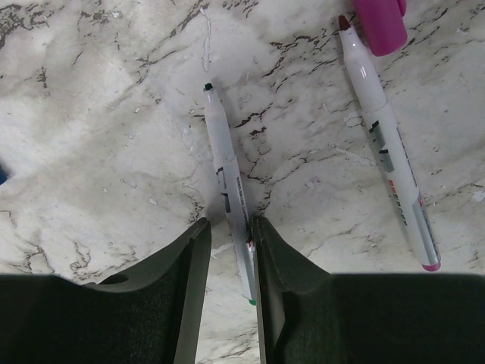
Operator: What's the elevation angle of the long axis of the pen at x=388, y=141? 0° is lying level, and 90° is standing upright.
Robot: 2 deg
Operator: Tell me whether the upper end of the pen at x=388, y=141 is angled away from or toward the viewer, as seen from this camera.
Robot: toward
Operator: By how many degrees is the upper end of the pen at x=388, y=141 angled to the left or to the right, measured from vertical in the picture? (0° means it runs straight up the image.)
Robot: left by 20 deg
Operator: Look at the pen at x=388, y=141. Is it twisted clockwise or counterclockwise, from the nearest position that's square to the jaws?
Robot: CCW
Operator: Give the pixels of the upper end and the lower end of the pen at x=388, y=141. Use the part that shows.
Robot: x=342, y=14 and x=433, y=270
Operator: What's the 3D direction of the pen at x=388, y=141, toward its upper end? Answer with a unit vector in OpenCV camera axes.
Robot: (-0.51, -0.74, -0.44)
